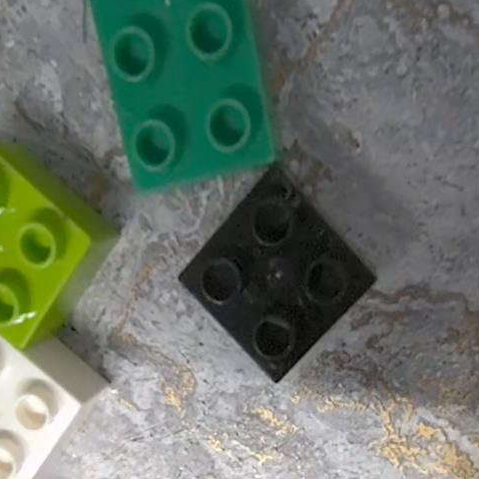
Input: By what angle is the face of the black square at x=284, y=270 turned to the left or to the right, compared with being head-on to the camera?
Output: To the left by 7°.
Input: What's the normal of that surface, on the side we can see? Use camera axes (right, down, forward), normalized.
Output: [-0.18, 0.01, -0.98]
